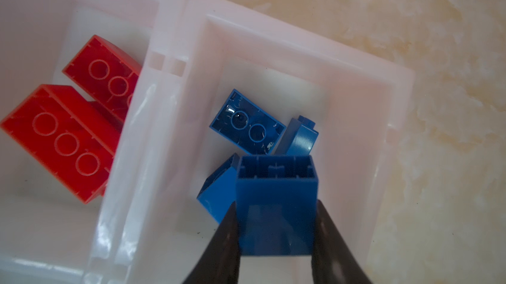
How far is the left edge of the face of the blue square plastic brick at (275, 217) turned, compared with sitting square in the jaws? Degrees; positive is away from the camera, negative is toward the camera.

1

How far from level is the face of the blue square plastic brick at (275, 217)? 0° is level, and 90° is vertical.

14°

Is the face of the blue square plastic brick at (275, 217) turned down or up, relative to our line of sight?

down

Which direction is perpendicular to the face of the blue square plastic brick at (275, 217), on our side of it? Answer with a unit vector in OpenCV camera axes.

(-0.10, 0.40, -0.91)

